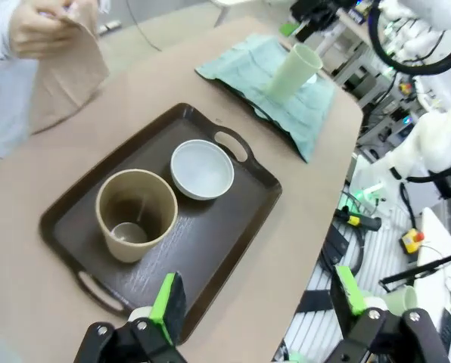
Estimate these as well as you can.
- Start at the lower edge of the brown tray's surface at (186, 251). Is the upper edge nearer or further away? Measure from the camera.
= Further away
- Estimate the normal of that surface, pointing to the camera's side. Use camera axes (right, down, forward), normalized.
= x=0.40, y=-0.44, z=-0.80
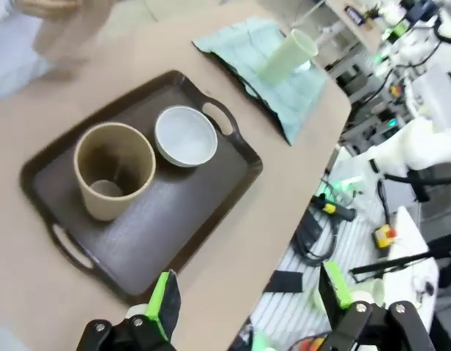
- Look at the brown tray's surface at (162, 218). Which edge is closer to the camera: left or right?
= The left edge
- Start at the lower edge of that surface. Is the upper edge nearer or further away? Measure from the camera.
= Further away
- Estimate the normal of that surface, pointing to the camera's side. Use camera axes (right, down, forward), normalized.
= x=0.49, y=-0.34, z=-0.80
